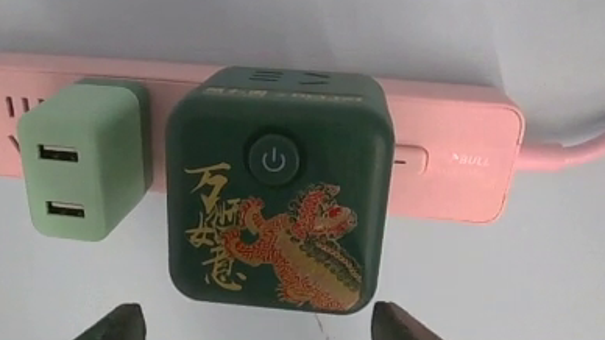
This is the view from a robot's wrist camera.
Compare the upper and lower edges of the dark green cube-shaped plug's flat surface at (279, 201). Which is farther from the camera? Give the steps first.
Normal (right, down, forward): [-0.12, 0.27, -0.96]
Result: lower

